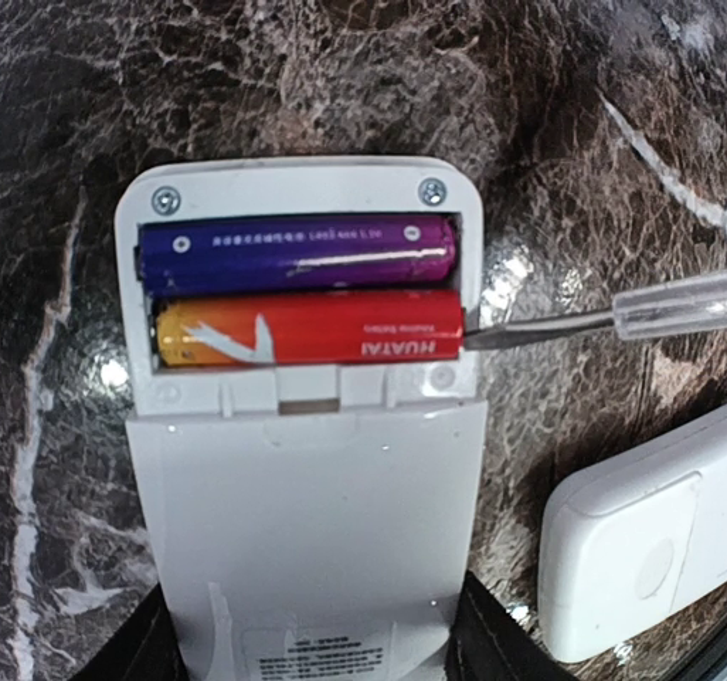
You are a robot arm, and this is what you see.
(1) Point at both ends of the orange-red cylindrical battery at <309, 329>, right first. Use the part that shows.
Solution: <463, 324> and <156, 335>
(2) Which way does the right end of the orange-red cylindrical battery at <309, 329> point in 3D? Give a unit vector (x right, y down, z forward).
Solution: (0.99, -0.04, 0.14)
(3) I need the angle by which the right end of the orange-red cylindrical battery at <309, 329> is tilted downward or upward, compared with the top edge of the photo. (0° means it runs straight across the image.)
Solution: 2 deg up
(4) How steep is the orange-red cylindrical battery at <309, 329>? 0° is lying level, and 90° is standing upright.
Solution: 2 deg
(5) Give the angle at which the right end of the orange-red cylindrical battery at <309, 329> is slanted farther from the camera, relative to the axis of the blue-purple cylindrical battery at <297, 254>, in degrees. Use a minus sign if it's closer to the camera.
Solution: -3
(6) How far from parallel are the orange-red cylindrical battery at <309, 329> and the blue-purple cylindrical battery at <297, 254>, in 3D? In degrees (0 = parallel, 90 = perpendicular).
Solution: 4 deg
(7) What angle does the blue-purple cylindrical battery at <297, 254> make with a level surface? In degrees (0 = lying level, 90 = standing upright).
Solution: 2 deg
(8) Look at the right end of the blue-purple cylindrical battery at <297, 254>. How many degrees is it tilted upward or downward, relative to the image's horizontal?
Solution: 3 deg up
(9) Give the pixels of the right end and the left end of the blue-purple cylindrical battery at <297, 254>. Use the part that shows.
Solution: <456, 248> and <138, 266>
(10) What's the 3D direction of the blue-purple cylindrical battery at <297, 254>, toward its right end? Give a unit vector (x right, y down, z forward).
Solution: (0.98, -0.07, 0.19)
